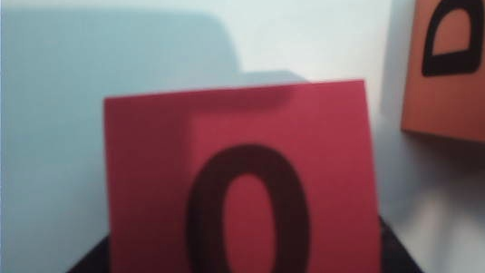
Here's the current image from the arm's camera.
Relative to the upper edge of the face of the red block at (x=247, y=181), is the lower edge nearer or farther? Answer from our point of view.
farther
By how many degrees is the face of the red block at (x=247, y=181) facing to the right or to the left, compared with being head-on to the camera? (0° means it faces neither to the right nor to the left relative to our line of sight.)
to the right by 1 degree
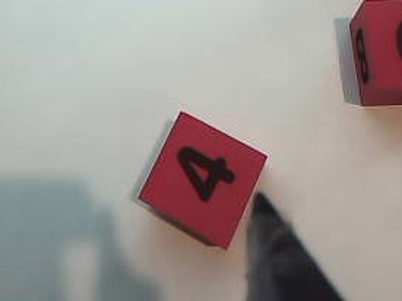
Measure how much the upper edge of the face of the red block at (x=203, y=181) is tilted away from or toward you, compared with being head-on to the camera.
away from me by 3 degrees
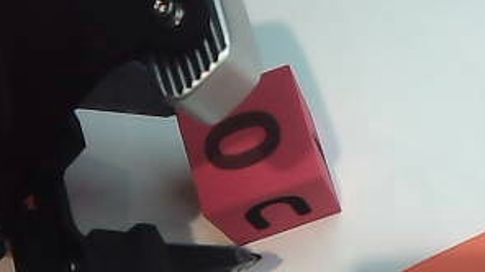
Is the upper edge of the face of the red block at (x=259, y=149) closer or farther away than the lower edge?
farther away
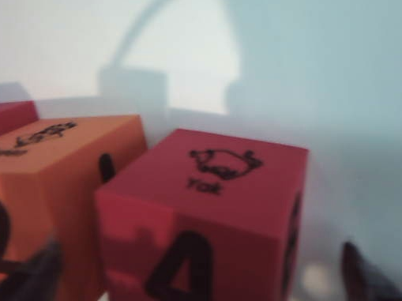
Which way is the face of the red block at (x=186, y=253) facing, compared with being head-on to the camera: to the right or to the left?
to the left
